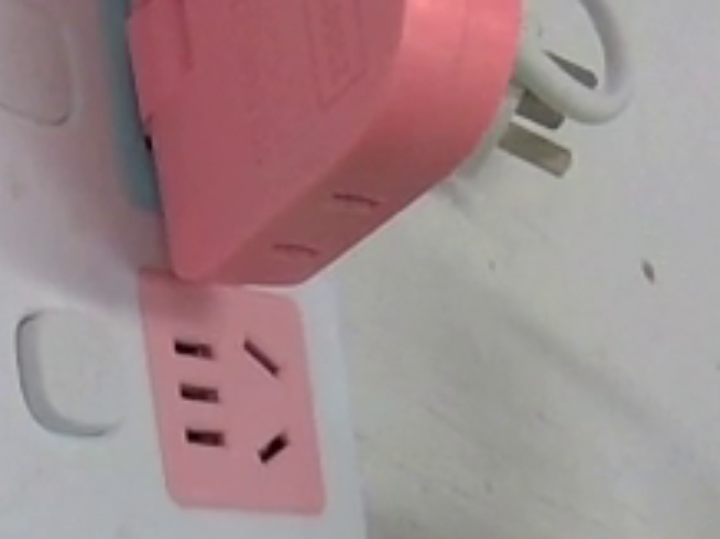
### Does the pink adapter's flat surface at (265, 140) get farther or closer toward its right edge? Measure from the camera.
closer

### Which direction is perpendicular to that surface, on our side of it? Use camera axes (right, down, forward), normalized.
x=-0.69, y=0.04, z=-0.72

